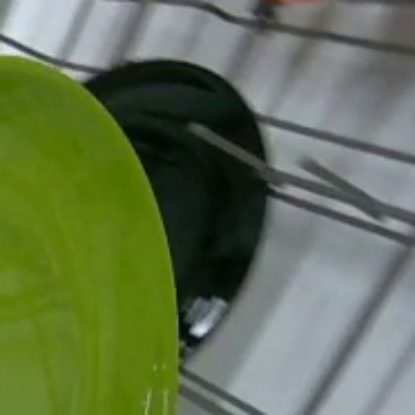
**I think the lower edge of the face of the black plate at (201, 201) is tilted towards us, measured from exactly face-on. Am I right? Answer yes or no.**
No.

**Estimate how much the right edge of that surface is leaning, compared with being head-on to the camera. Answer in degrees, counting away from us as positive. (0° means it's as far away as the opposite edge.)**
38

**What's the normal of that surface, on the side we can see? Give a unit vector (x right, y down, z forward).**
(0.56, 0.42, -0.71)

